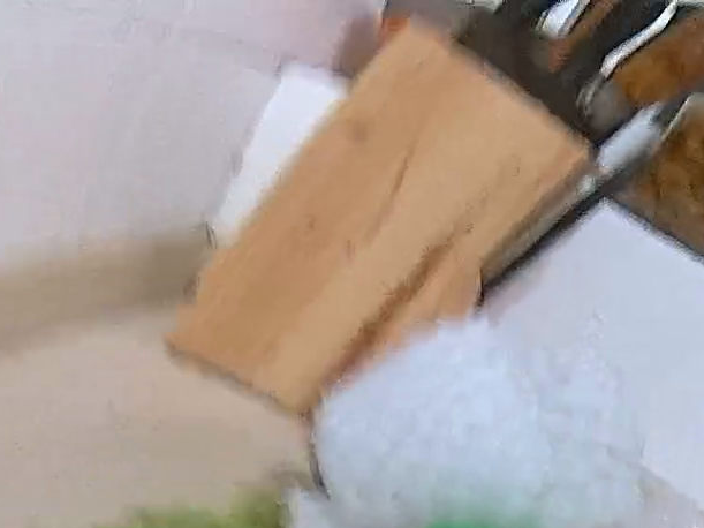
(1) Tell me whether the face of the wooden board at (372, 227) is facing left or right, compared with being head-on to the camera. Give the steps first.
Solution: Normal (right, down, forward): x=-0.36, y=0.06, z=-0.93
Result: left
